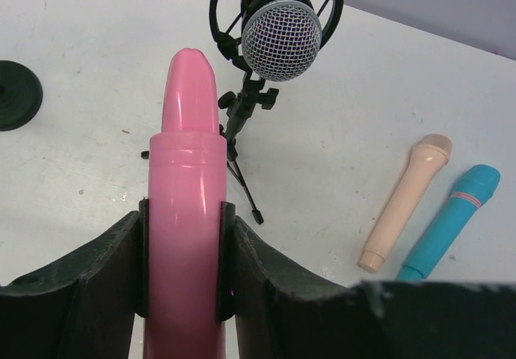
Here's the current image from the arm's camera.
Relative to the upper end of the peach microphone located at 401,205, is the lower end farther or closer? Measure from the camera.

Closer.

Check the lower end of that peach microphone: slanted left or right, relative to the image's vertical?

Left.

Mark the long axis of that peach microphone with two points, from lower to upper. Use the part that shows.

366,270 and 439,134

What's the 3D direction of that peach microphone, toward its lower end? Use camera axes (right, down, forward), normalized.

(-0.51, 0.81, -0.27)

